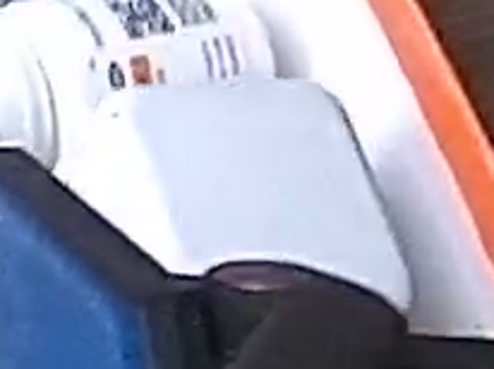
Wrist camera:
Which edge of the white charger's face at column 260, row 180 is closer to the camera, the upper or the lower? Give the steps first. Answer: Normal (right, down, forward): (0.39, -0.58, -0.71)
Result: Lower.
